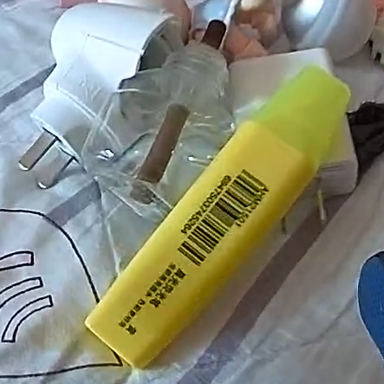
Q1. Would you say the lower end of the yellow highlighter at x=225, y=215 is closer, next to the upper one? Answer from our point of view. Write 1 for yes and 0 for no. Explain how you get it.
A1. Ends: lower x=105, y=344; upper x=337, y=78
Axis, upper to lower (right, down, forward): [-0.66, 0.73, -0.18]
Result: 1

